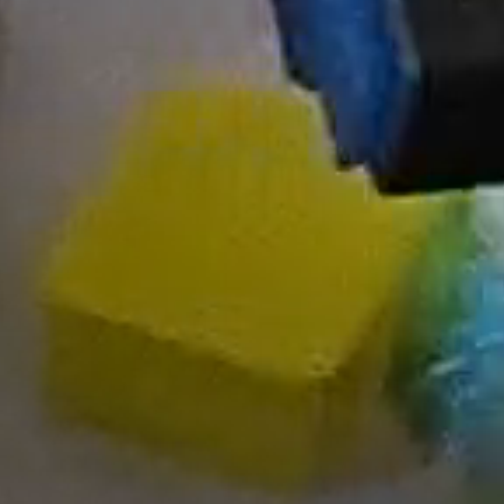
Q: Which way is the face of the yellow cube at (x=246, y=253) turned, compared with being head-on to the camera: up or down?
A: Up.
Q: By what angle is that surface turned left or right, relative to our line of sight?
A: 2 deg right.
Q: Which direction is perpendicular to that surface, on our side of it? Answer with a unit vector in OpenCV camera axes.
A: (0.03, -0.51, -0.86)
